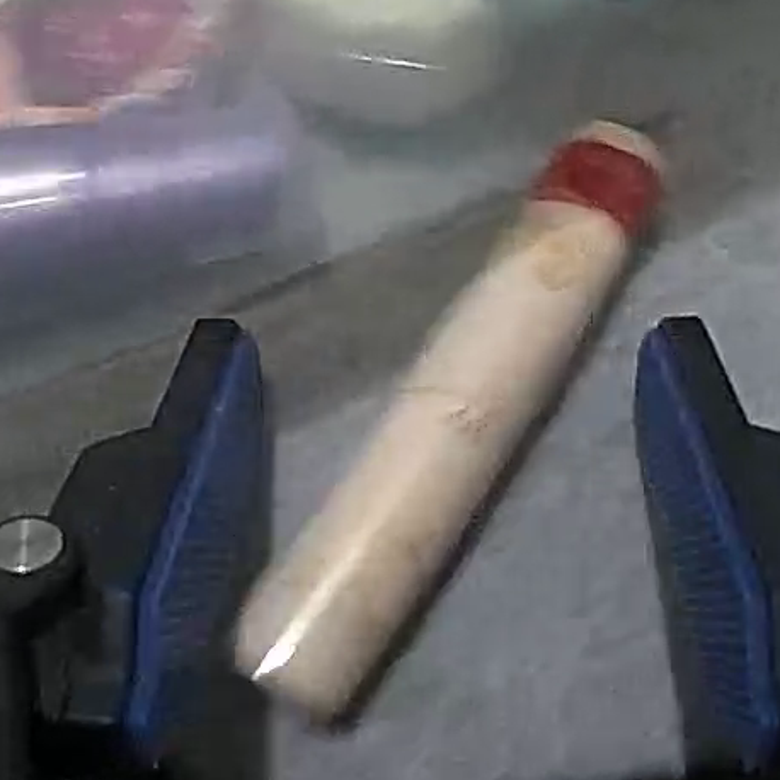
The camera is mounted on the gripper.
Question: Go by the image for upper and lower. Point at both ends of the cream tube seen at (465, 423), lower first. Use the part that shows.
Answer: (279, 702) and (640, 133)

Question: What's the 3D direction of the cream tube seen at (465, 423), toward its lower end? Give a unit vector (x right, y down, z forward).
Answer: (-0.53, 0.79, -0.31)

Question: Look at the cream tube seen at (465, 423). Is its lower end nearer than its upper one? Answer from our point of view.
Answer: Yes

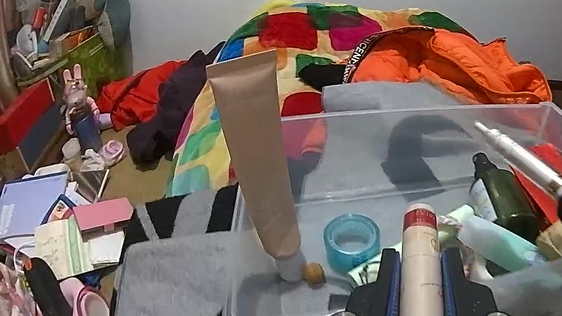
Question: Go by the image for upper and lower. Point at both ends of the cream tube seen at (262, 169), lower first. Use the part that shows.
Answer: (295, 280) and (241, 55)

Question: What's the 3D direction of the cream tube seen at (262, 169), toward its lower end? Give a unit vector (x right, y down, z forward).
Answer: (0.18, 0.86, 0.49)

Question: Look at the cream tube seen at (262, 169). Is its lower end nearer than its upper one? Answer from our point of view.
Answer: No

